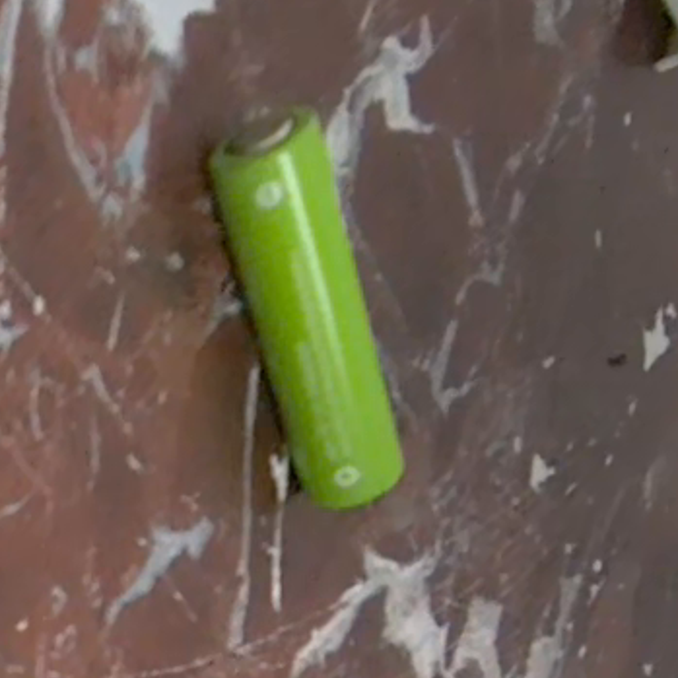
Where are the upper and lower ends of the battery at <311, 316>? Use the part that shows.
<262, 120> and <359, 505>

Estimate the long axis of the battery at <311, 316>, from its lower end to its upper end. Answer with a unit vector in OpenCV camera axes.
[-0.27, -0.85, -0.46]

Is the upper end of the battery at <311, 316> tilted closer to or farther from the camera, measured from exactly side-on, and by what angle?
27° closer to the camera

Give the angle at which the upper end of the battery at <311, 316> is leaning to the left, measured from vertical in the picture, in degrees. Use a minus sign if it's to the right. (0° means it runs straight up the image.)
14

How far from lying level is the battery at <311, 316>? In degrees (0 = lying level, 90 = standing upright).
0°

